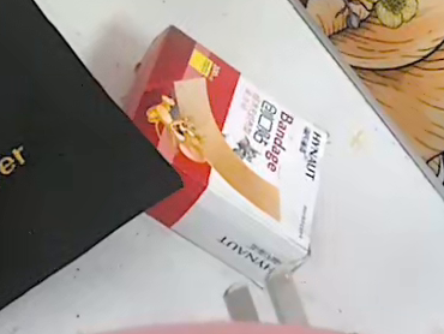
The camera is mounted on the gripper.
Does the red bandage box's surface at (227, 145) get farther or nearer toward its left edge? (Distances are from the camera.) nearer
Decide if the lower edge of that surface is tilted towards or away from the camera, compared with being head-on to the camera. towards
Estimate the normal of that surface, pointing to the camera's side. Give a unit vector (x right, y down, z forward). x=0.53, y=-0.51, z=-0.68
